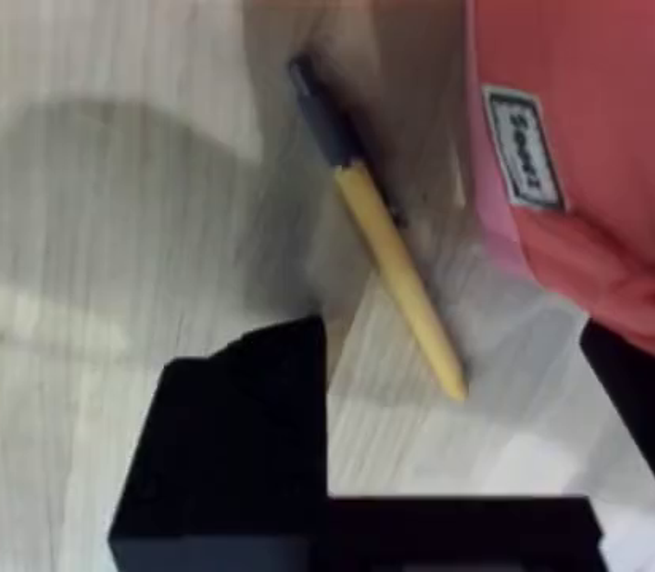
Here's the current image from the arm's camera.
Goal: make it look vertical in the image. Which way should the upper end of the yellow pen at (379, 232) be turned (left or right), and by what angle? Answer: Turn it 26 degrees right.
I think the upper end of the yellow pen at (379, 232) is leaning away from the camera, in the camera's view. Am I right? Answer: No.
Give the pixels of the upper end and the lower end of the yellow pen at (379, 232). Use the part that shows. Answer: (294, 58) and (462, 400)
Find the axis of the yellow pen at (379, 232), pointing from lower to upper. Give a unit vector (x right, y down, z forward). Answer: x=-0.43, y=-0.74, z=-0.52
